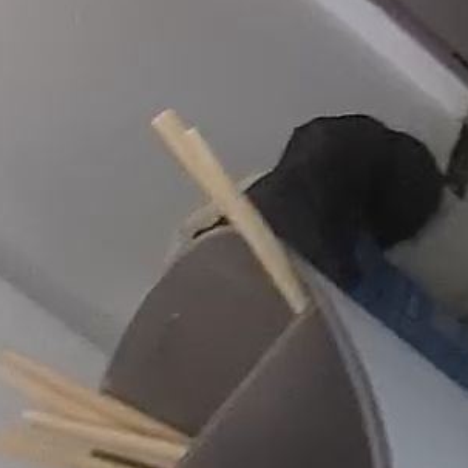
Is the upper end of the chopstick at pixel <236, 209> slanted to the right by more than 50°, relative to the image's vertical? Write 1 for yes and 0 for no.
0
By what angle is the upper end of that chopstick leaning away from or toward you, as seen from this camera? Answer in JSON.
{"direction": "toward", "degrees": 7}
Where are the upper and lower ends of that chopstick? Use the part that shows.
<162, 111> and <311, 308>
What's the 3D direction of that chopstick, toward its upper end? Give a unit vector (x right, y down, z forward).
x=-0.61, y=-0.78, z=-0.14
